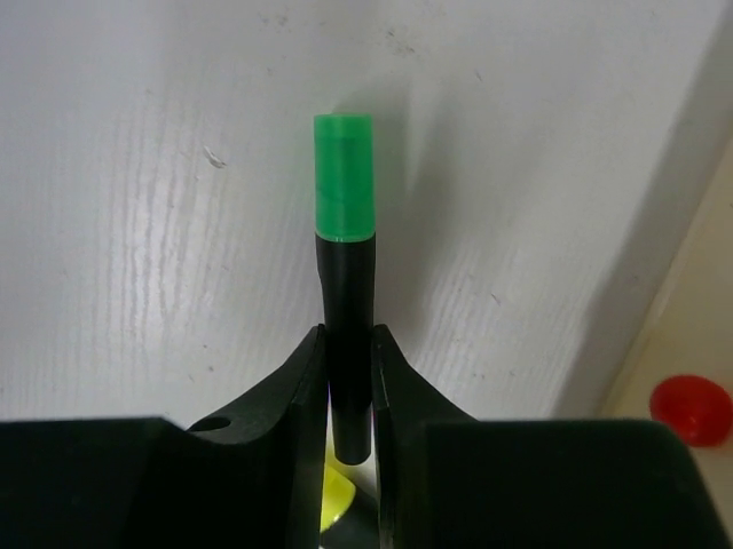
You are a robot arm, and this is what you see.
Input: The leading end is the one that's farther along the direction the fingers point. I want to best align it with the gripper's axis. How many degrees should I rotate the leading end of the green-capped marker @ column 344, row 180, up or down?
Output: turn it down by 55 degrees
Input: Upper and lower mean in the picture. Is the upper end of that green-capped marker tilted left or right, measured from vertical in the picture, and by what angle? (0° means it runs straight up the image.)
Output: left by 3 degrees
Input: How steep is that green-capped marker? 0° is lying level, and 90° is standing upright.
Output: 3 degrees
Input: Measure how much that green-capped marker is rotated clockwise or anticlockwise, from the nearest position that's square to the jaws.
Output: anticlockwise by 1 degree
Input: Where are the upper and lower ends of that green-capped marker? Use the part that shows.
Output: column 341, row 114 and column 347, row 242
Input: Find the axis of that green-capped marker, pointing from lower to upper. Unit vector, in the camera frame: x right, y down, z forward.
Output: x=-0.03, y=-0.97, z=-0.25
